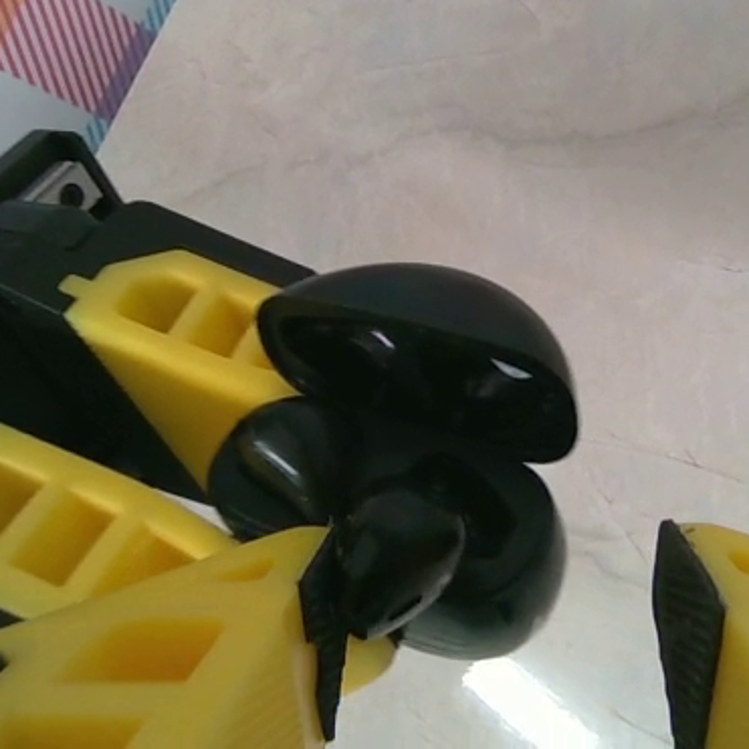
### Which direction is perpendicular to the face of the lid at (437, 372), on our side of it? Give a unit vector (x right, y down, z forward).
x=-0.49, y=0.62, z=-0.62

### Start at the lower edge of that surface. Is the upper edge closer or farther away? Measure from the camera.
Closer

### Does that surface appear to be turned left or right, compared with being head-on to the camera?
Left

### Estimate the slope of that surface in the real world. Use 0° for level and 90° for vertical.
49 degrees

